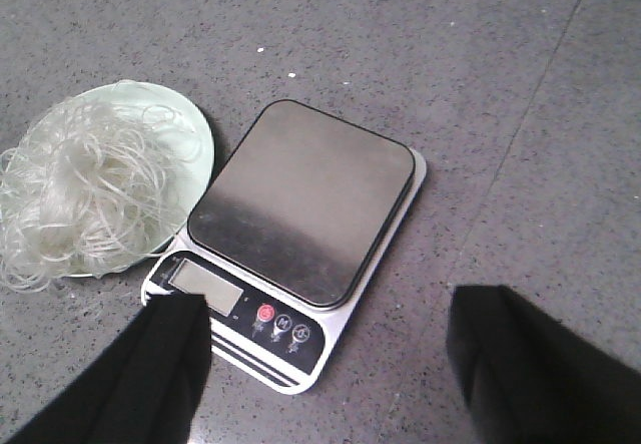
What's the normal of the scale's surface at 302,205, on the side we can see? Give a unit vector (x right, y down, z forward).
x=-0.10, y=-0.38, z=-0.92
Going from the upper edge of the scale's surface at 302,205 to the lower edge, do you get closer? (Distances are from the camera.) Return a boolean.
true
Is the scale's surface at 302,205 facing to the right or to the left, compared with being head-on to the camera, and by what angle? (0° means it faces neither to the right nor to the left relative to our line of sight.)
left by 9 degrees
